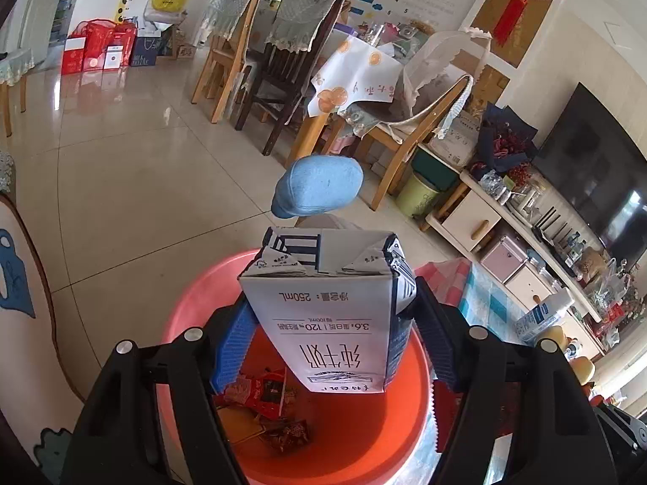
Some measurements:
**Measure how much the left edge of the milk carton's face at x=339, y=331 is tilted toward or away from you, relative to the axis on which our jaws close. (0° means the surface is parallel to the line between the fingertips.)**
Away by 1°

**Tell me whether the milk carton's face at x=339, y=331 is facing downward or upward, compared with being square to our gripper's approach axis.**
Down

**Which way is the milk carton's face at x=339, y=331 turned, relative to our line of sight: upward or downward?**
Down

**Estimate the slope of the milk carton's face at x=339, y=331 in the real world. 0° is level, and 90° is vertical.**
86°

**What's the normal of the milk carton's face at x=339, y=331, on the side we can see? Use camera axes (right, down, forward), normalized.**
x=-0.06, y=0.61, z=-0.79

